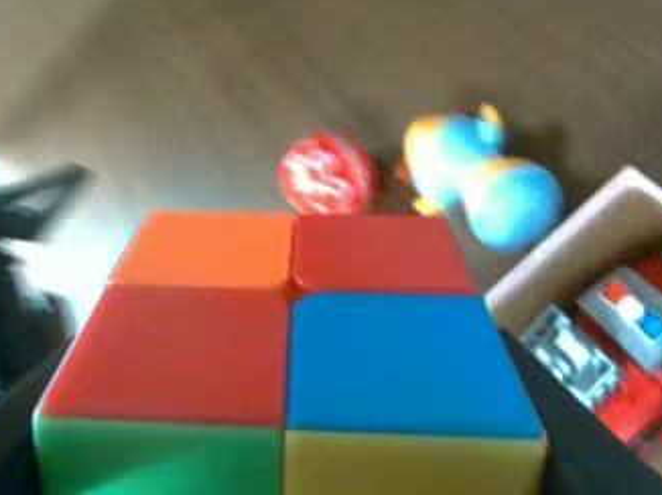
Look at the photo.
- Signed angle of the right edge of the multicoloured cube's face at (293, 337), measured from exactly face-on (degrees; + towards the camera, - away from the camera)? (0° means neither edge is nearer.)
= -6
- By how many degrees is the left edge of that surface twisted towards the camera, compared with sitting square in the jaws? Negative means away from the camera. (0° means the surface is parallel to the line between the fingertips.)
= 3
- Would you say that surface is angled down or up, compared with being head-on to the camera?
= Up.
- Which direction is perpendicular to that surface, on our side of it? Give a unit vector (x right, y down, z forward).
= [0.09, -0.85, -0.51]
